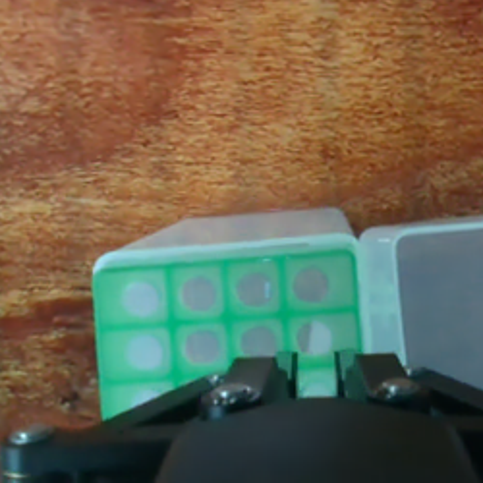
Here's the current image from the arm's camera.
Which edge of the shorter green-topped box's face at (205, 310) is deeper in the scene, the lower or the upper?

lower

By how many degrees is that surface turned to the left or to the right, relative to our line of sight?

left by 11°

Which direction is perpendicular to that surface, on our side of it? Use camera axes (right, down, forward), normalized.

x=-0.15, y=0.12, z=-0.98

